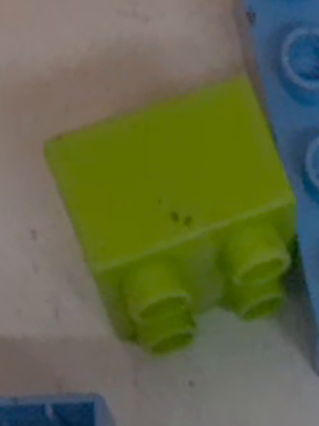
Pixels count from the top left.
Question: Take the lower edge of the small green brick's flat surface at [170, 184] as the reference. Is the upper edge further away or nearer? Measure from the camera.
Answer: further away

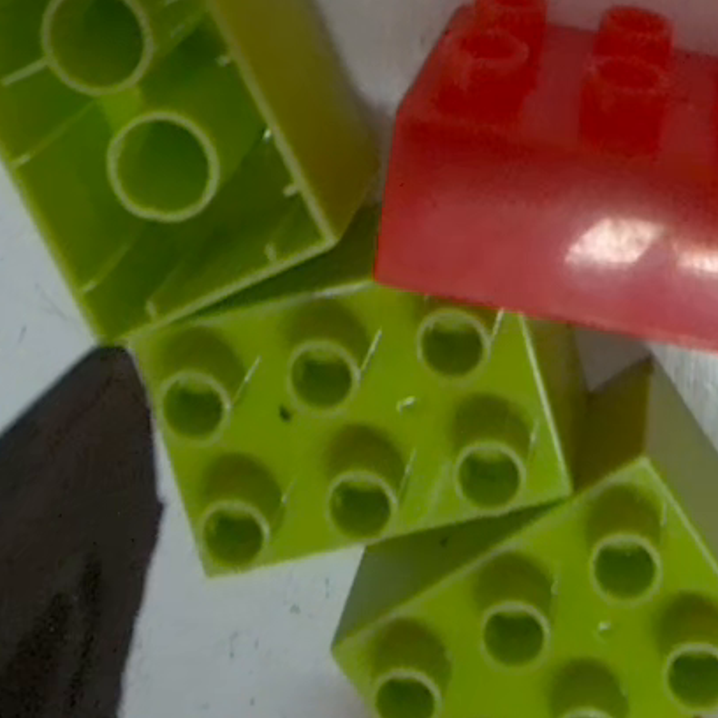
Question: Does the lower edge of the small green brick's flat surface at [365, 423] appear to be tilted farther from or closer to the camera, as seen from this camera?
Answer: farther from the camera

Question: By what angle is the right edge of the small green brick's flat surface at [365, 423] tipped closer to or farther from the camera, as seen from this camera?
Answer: 16° closer to the camera

